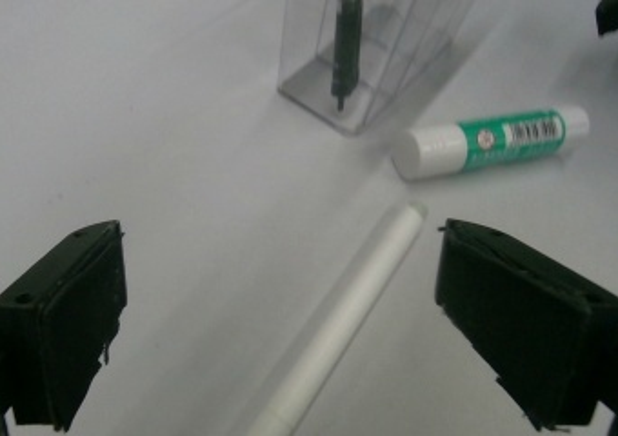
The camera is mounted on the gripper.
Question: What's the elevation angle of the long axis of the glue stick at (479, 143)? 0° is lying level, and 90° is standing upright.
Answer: 1 degree.

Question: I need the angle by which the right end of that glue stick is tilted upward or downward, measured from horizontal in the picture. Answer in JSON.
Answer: {"direction": "up", "degrees": 10}

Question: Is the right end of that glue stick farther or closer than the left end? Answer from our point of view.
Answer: Farther.

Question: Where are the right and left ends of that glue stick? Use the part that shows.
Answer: (588, 124) and (393, 158)

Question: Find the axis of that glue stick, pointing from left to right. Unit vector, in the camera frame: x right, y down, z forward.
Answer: x=0.94, y=-0.18, z=0.29

